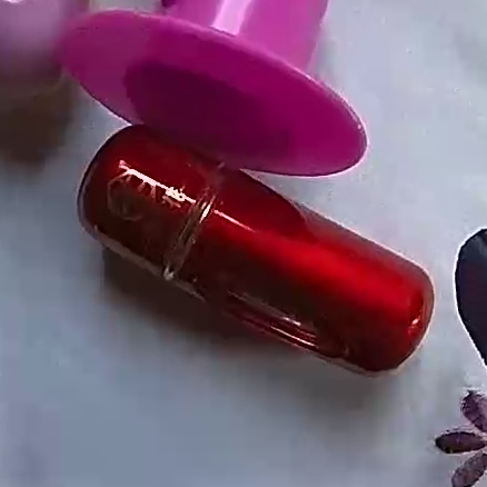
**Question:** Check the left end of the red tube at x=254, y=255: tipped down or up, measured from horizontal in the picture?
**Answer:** Up.

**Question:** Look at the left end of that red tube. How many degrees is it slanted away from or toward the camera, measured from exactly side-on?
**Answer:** 3 degrees toward the camera.

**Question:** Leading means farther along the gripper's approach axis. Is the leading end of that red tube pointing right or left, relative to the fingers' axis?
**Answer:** Left.

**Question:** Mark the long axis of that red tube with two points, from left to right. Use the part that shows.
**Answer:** x=90, y=163 and x=420, y=339

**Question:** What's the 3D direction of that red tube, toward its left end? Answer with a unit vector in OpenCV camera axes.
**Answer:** (-0.88, -0.48, -0.03)

